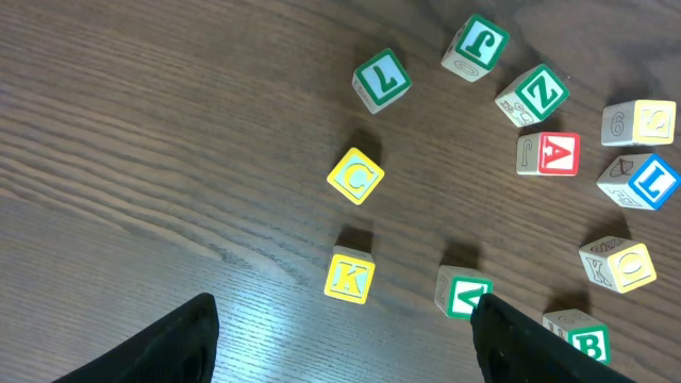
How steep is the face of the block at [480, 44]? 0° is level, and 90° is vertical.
1 deg

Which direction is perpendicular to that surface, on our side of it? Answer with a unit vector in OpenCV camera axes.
(0.01, 0.03, -1.00)

